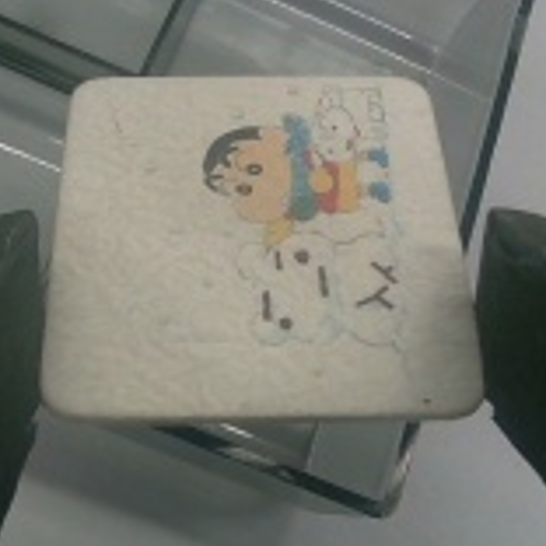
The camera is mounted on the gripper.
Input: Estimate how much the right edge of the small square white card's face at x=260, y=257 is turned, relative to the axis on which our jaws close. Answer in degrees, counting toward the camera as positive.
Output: 0
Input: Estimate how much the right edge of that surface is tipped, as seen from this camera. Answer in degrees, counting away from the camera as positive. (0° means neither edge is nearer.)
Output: 5
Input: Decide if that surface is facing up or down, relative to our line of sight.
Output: Up
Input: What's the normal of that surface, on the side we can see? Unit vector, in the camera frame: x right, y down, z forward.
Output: [0.08, -0.44, -0.90]
